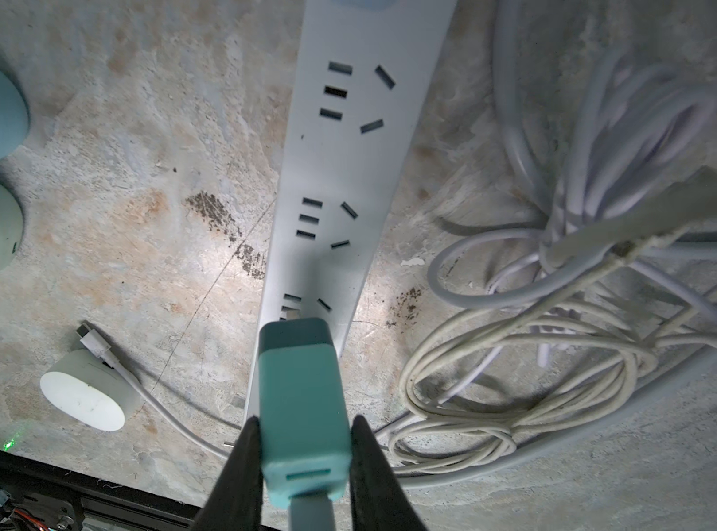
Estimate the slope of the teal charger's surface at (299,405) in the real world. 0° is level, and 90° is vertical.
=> 68°
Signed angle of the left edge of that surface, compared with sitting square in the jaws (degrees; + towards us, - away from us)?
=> -1
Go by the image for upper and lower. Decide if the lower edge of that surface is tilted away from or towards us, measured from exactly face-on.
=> towards us
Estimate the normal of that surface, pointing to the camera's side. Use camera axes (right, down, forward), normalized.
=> x=0.13, y=-0.64, z=-0.76
